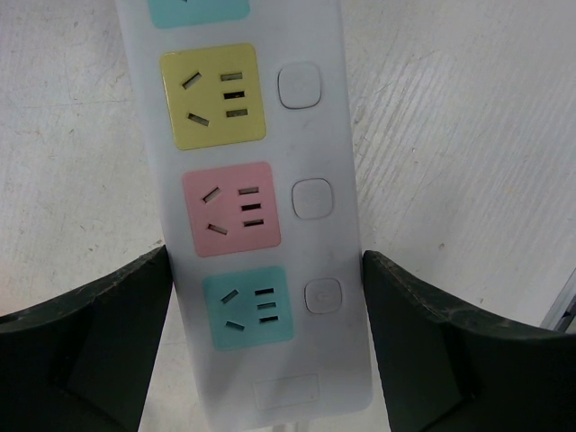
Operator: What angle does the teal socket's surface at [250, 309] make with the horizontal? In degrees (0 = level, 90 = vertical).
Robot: 5°
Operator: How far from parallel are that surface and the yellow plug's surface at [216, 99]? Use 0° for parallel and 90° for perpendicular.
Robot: 2°
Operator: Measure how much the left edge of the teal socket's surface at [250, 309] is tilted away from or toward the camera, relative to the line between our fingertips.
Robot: 5° toward
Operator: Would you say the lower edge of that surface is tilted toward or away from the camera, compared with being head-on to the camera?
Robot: away
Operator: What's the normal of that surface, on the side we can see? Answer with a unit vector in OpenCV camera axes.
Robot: [0.09, 0.20, -0.98]
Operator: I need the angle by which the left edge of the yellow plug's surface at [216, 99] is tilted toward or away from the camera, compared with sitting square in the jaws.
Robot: 3° toward
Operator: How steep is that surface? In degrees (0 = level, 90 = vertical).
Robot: 3°
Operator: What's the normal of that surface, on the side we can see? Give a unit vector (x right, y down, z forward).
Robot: [0.06, 0.20, -0.98]
